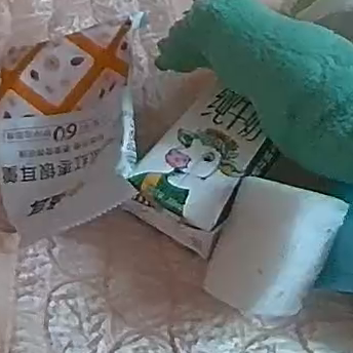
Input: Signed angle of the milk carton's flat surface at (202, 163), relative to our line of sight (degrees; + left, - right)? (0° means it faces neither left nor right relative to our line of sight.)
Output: -3
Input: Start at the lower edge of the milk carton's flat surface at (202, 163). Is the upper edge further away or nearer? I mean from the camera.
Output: further away
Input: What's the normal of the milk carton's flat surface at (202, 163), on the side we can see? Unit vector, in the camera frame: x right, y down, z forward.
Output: [0.02, -0.45, -0.89]
